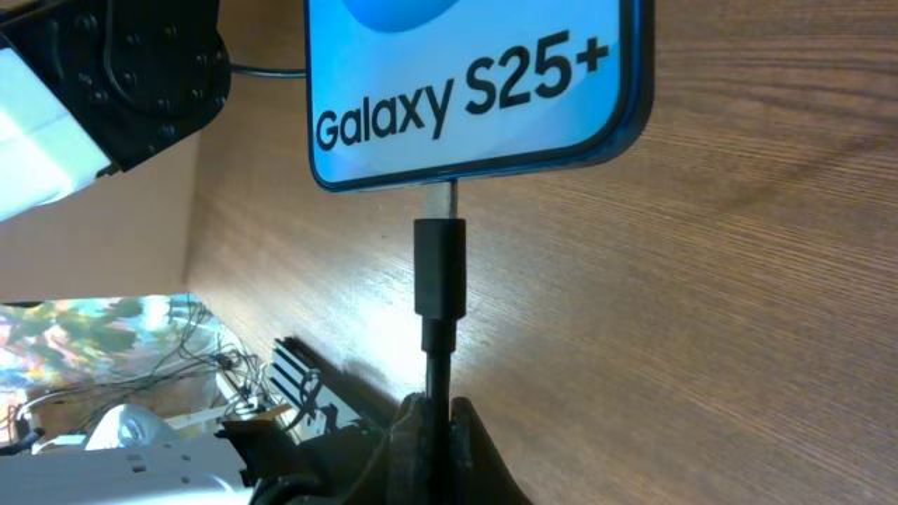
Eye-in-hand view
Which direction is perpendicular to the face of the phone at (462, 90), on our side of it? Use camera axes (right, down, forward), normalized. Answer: (-0.62, 0.05, -0.78)
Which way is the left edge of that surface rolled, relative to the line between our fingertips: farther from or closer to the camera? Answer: Farther
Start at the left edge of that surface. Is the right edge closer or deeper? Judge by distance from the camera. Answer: Closer
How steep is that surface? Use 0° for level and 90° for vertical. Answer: 4 degrees
